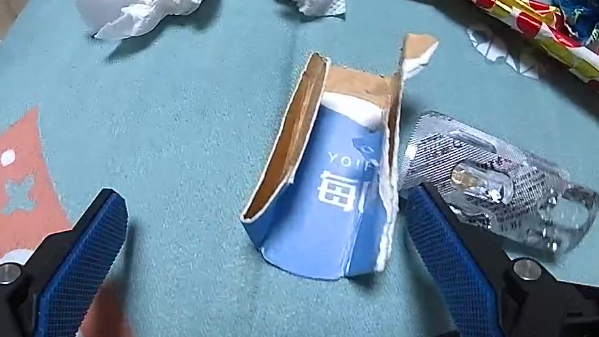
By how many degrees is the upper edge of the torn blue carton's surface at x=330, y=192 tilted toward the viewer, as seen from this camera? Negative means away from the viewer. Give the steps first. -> Normal (right, down, forward): x=0.09, y=-0.41, z=-0.91
Result: -21
